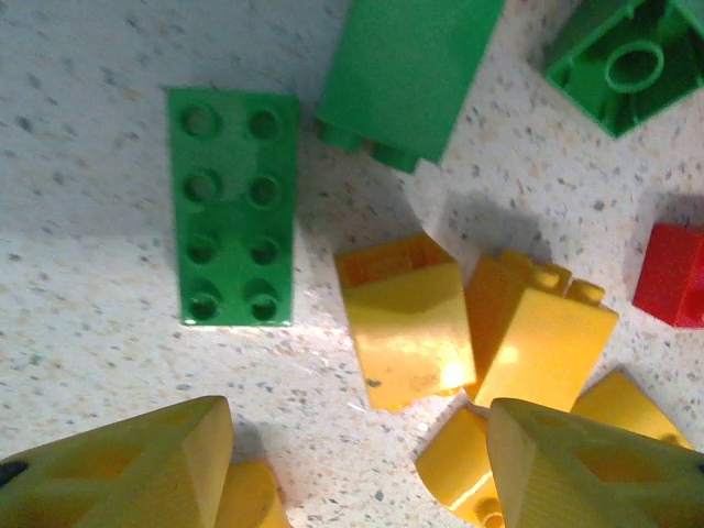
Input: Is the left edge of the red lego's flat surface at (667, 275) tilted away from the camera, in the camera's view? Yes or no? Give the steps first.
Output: Normal (right, down, forward): [-0.98, -0.02, -0.21]
Result: Yes.
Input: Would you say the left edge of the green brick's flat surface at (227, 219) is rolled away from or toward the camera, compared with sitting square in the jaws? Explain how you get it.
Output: Normal (right, down, forward): [0.15, 0.28, -0.95]
Line between the fingertips: [1.00, 0.00, -0.02]
Result: Toward the camera.
